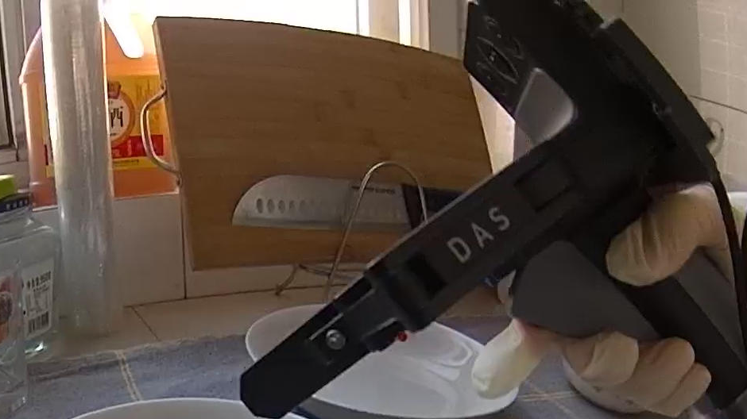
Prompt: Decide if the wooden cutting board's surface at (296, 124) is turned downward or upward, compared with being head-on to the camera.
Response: Up.

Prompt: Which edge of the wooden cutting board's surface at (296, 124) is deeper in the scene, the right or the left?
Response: Right.

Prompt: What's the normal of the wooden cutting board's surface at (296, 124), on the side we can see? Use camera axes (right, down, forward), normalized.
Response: (0.55, -0.24, -0.80)

